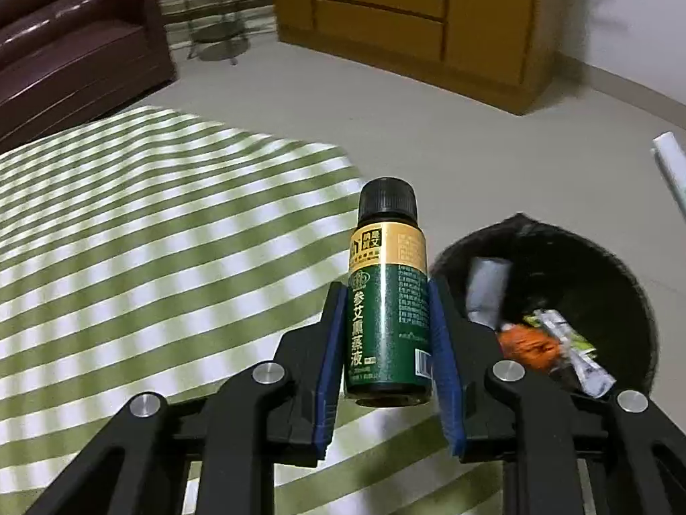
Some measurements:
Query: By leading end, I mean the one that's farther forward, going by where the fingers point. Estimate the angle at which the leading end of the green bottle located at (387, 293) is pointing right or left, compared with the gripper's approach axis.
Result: 2° right
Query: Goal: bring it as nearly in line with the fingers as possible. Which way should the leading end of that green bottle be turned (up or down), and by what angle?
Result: Turn it 32° down
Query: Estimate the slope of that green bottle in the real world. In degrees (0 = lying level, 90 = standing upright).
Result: 5°
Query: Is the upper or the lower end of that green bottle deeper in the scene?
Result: Upper
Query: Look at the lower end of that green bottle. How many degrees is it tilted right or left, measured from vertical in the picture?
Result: 1° left
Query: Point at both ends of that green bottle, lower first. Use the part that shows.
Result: (384, 407) and (389, 177)
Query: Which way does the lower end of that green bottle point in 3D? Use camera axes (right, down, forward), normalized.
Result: (-0.08, 0.83, -0.55)
